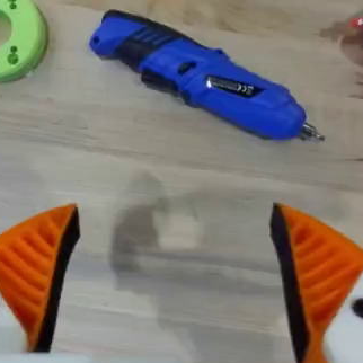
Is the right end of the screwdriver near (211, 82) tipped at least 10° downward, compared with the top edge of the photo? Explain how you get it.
Ends: right (322, 141); left (97, 22)
Result: yes
